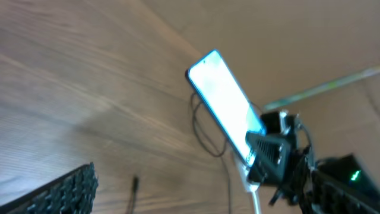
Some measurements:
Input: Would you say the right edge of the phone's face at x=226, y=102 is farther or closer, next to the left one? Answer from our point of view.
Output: Farther.
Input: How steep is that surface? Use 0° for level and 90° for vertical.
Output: 16°.
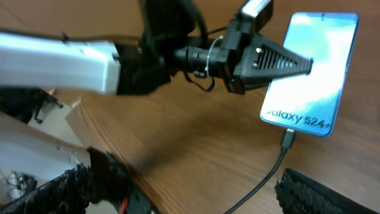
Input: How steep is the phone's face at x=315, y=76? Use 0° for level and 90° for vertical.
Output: 16°.
